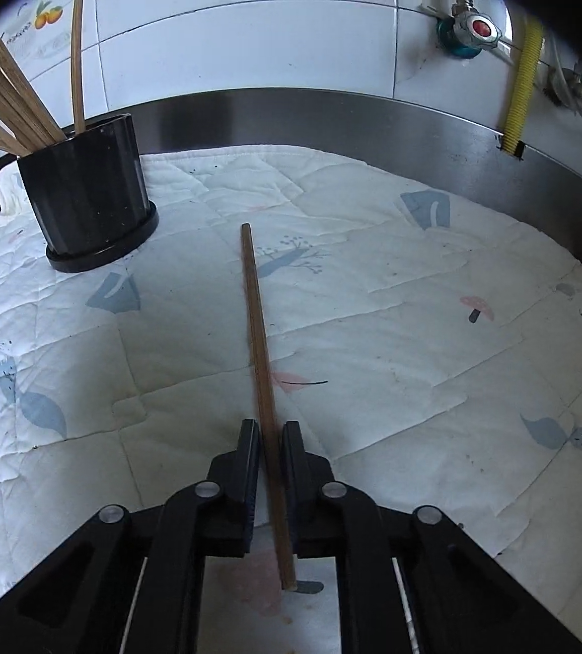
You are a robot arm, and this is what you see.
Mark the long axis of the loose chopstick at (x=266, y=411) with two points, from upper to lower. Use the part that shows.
(x=246, y=223) and (x=289, y=597)
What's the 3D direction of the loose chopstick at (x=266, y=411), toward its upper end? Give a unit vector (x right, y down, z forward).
(-0.15, -0.71, 0.69)
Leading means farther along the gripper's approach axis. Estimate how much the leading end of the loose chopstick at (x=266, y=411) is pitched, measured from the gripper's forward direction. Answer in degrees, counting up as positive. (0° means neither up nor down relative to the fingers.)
35
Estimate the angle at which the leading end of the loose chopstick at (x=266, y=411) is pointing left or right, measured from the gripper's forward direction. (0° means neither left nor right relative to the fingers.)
left by 7 deg
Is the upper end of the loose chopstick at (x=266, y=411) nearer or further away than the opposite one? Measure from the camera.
further away
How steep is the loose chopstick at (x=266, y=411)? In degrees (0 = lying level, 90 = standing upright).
1 deg
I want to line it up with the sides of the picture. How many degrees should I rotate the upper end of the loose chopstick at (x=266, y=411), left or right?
turn it right by 7 deg
